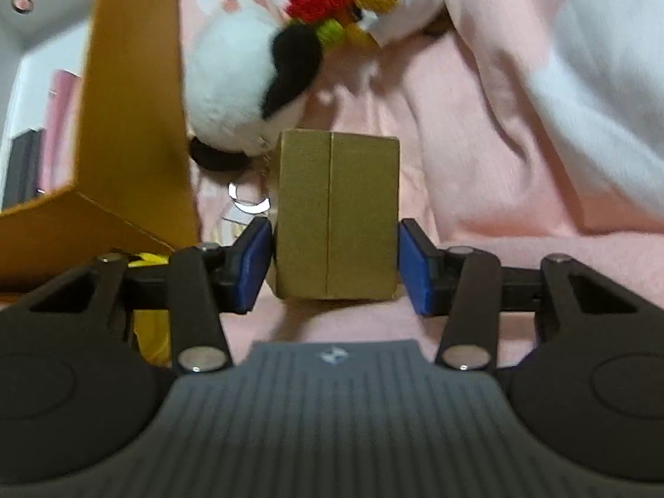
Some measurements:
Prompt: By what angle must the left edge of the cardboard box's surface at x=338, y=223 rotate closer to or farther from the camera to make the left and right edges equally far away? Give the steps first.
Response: Normal (right, down, forward): (0.11, 0.12, -0.99)
Result: turn it farther from the camera by 7°

